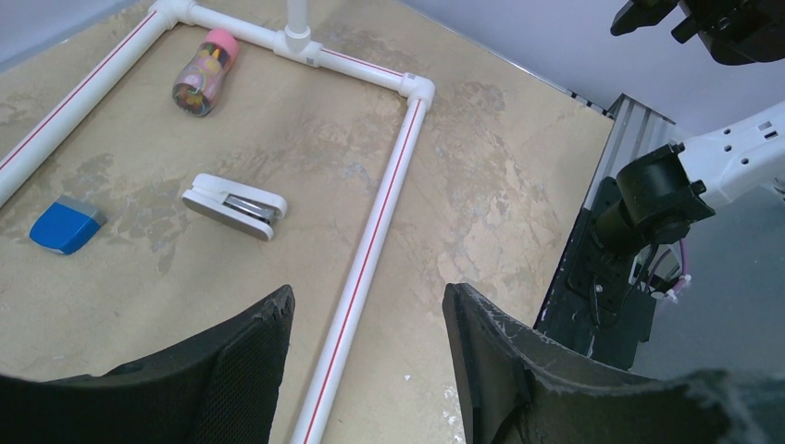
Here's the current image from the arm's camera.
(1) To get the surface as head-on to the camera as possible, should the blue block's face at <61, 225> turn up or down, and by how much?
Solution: Turn it down by 25°
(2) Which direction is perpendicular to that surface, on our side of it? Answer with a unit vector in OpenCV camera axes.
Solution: [0.17, -0.39, -0.91]
